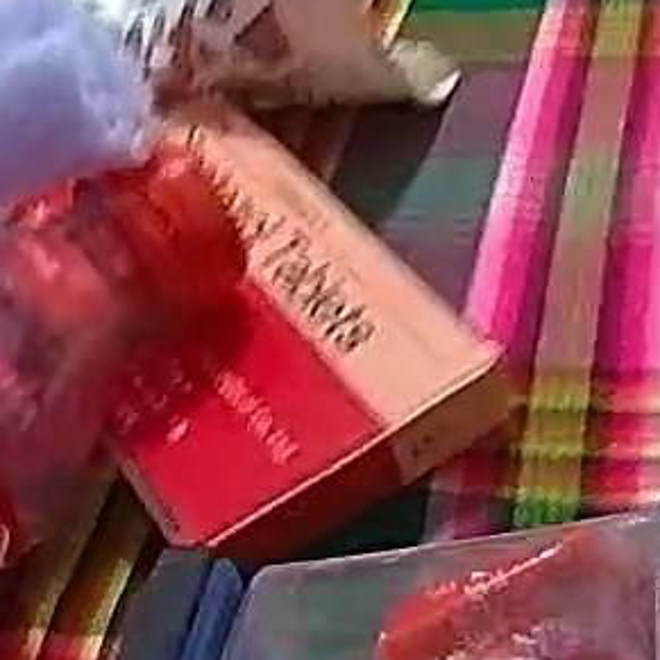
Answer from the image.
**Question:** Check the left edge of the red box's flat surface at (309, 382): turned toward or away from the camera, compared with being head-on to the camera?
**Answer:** away

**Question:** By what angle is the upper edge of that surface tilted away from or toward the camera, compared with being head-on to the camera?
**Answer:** away by 43 degrees

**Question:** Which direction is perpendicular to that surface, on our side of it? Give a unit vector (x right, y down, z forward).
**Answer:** [-0.24, -0.68, -0.69]

